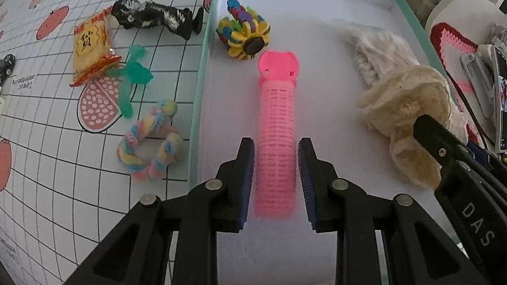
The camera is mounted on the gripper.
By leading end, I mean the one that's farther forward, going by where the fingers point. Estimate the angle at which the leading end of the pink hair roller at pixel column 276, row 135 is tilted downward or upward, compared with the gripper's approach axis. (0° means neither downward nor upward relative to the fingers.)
46° up.
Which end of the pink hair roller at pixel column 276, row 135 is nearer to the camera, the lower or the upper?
Lower.
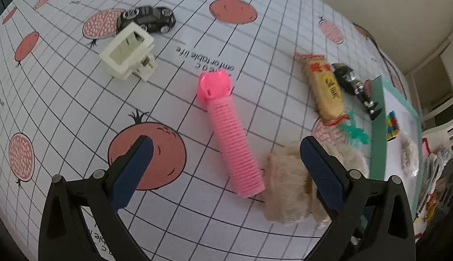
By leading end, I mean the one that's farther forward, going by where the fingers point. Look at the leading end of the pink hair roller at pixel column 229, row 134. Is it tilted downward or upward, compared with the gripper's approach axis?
Up.
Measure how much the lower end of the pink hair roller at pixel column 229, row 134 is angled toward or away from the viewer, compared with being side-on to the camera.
3° toward.
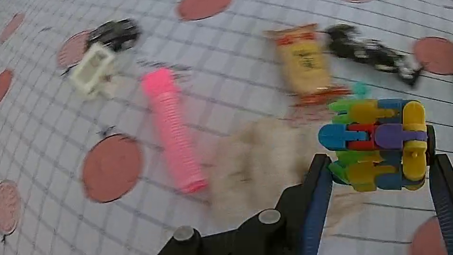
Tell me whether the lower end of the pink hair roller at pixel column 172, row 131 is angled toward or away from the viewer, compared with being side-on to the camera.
Toward.
